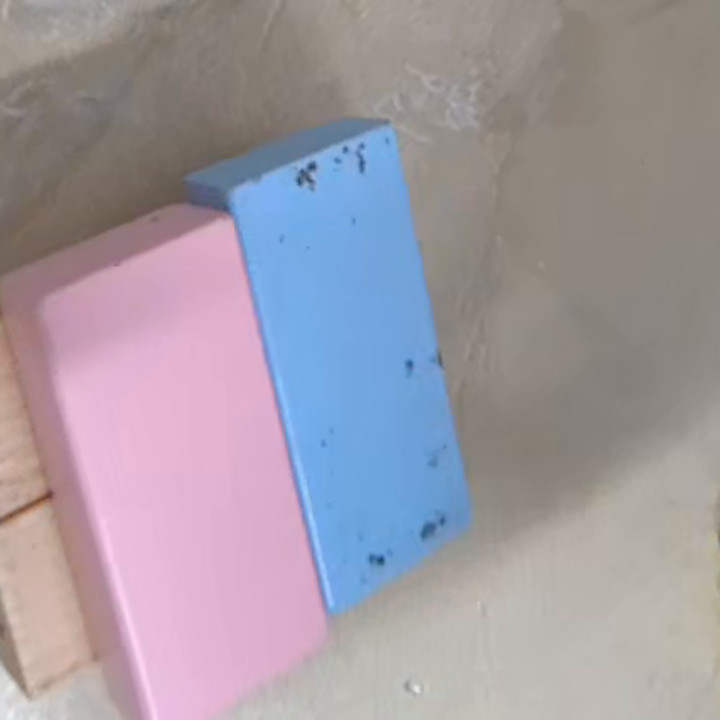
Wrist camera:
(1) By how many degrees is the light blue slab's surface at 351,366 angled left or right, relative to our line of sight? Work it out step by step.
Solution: Normal (right, down, forward): (0.60, 0.19, -0.77)
Result: 38° right
